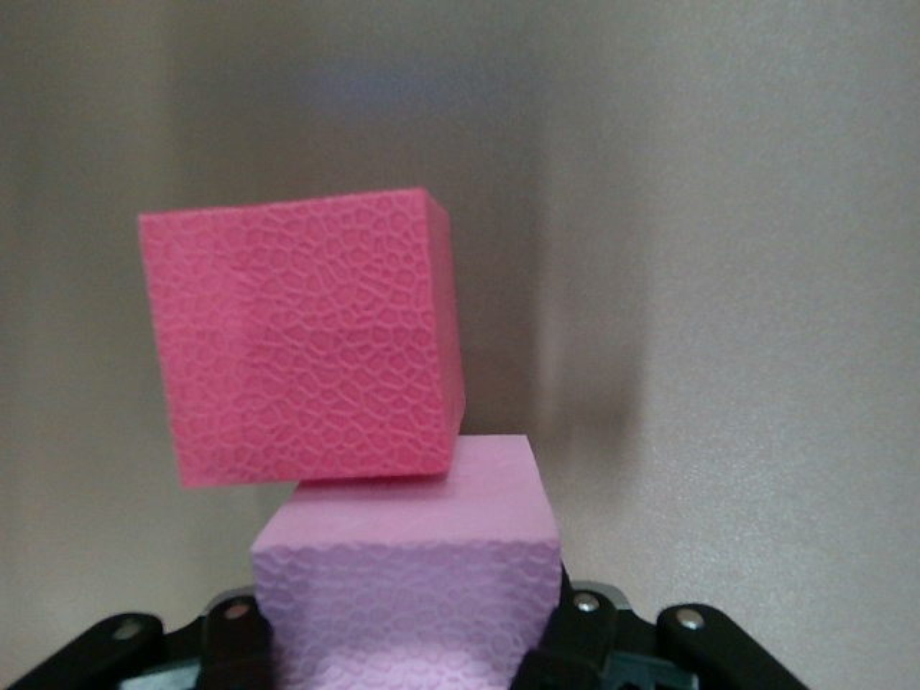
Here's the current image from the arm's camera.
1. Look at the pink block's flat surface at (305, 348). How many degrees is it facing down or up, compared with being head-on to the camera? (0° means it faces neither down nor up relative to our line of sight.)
down by 6°
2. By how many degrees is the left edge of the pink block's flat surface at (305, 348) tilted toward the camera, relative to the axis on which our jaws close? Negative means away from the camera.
-4
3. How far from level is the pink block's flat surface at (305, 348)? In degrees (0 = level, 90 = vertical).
8°
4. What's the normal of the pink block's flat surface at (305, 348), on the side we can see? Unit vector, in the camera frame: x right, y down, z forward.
x=-0.06, y=0.10, z=-0.99
